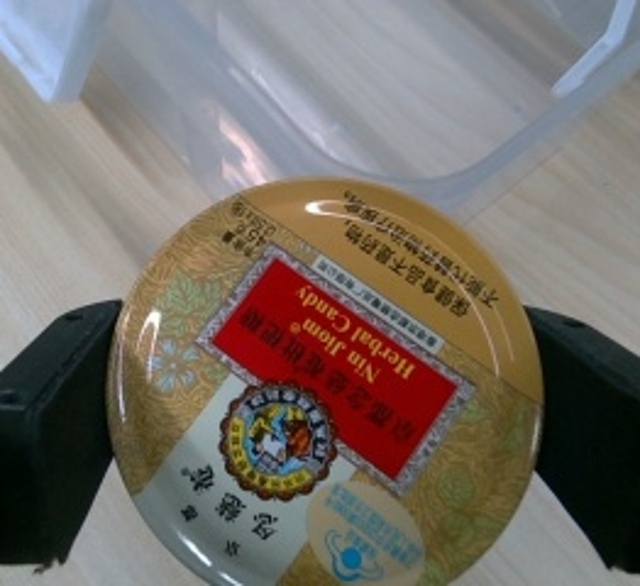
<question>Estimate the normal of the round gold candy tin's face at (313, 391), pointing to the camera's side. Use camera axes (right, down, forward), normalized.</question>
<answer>(0.06, -0.19, -0.98)</answer>
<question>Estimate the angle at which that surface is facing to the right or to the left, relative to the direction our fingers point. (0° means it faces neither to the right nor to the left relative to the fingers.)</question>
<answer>4 degrees to the left</answer>
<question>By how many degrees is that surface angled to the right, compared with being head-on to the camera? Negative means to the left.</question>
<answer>3</answer>
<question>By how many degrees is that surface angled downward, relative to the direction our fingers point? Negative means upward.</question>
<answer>-29</answer>
